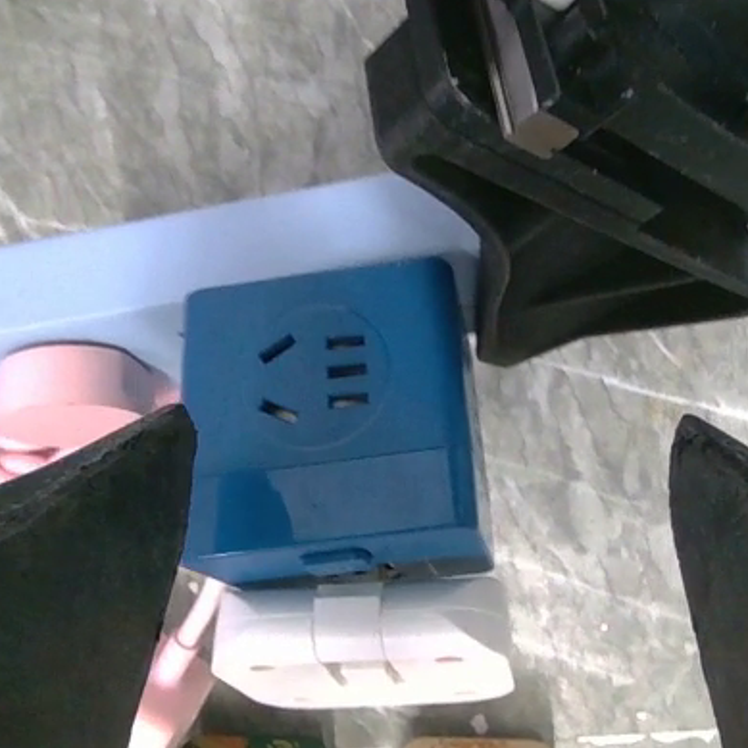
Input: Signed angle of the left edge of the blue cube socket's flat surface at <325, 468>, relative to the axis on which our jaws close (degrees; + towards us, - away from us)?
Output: -7
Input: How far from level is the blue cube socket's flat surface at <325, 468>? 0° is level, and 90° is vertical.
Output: 27°
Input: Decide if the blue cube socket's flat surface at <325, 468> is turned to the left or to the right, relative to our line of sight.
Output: left
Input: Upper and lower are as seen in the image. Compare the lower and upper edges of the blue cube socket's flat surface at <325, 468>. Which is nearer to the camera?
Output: lower
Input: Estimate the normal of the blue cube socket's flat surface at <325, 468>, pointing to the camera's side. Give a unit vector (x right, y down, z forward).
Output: (-0.22, -0.37, -0.90)
